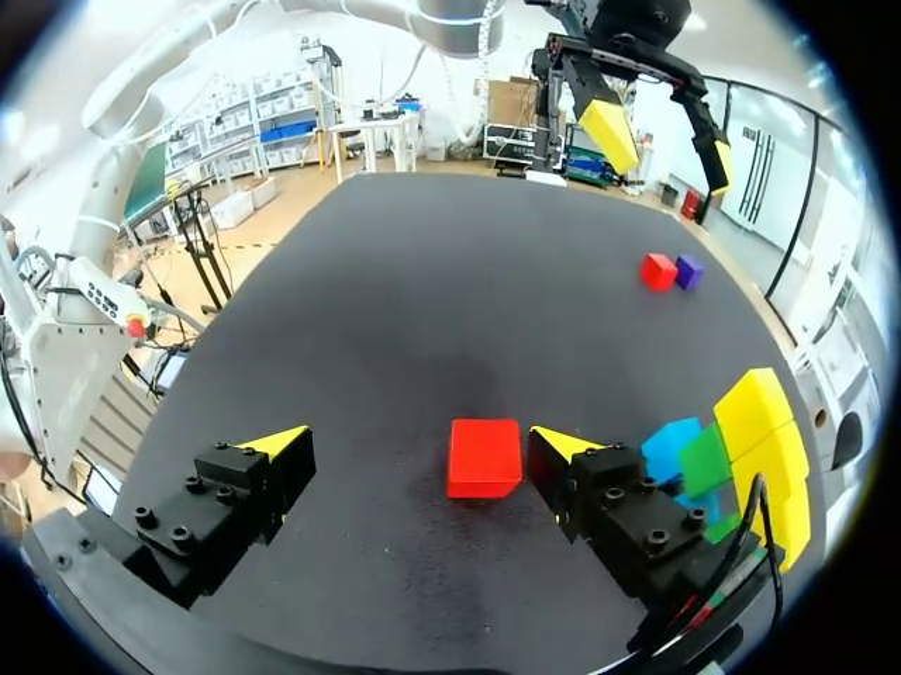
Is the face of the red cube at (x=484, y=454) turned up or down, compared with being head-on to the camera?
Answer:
Up
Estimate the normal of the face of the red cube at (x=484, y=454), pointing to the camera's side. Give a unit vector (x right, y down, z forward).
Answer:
[0.05, -0.66, -0.75]
